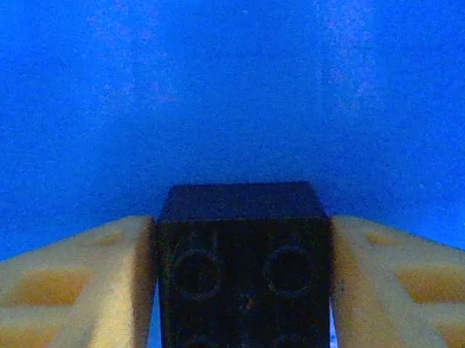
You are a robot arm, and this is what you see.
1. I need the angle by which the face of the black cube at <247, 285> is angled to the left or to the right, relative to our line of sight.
right by 3 deg
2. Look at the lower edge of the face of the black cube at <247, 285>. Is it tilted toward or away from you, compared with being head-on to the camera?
away
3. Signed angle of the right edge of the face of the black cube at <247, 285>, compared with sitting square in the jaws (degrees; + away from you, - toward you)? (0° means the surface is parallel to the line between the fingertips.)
2
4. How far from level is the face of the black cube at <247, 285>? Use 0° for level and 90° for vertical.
10 deg
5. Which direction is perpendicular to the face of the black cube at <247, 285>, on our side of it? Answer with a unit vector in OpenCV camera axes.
x=0.02, y=0.16, z=-0.99
